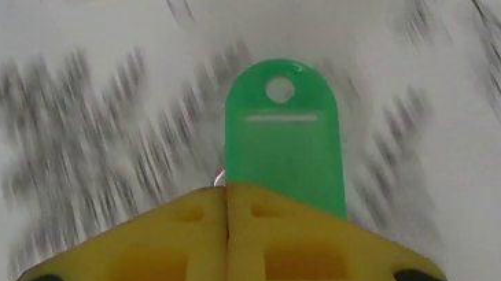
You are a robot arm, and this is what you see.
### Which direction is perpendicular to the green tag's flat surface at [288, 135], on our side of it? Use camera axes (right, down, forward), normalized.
[0.08, -0.16, -0.98]

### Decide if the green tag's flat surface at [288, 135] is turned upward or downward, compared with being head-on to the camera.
up

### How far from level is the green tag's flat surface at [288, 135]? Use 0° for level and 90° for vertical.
5 degrees

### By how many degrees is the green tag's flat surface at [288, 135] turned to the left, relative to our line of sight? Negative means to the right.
-8

